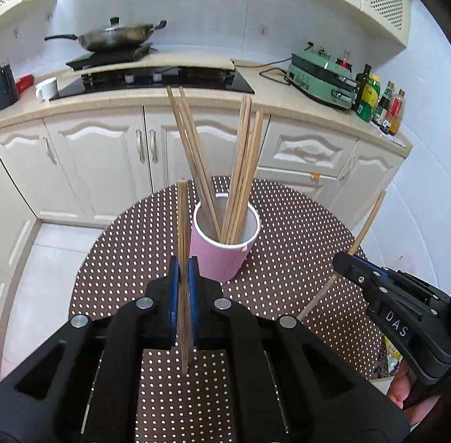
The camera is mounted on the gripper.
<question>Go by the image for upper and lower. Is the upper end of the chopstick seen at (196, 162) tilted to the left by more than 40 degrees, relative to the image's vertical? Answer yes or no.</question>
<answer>No.</answer>
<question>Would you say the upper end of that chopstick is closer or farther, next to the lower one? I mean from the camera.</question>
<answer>Closer.</answer>
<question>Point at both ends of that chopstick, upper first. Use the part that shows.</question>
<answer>(173, 85) and (217, 240)</answer>
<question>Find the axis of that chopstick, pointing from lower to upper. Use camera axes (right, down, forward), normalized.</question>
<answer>(-0.18, -0.82, -0.55)</answer>
